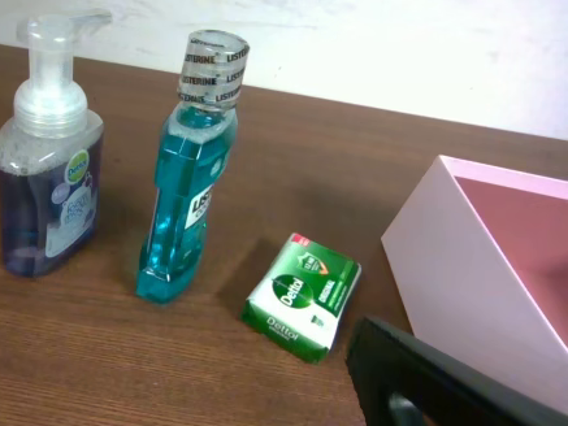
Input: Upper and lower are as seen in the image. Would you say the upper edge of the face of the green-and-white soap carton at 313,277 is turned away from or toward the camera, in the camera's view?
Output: Away.
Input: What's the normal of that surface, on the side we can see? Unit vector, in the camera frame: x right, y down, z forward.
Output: (0.28, -0.74, -0.61)
